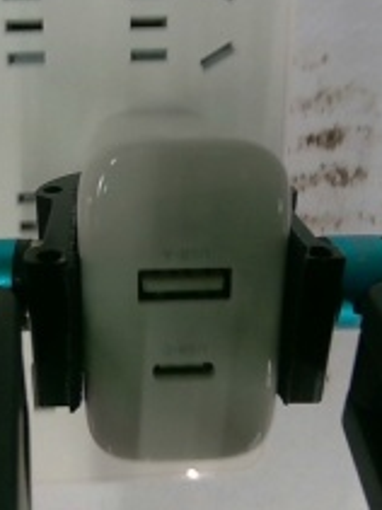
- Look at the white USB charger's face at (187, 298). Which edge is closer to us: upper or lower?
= upper
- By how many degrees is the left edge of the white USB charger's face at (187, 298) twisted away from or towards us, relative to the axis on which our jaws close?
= 2 deg towards
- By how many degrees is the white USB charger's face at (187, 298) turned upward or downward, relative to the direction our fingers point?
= 7 deg up
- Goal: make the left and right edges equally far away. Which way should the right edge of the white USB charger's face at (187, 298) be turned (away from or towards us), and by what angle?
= turn it 11 deg towards us
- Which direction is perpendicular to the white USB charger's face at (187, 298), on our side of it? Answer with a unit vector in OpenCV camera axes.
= (0.19, 0.26, -0.95)
